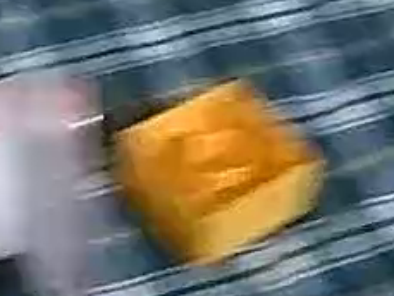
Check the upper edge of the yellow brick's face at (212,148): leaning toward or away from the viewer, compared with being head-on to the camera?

Away.

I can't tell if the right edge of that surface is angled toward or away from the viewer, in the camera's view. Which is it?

Away.

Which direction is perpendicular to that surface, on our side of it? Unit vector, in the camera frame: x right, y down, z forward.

[0.14, -0.57, -0.81]

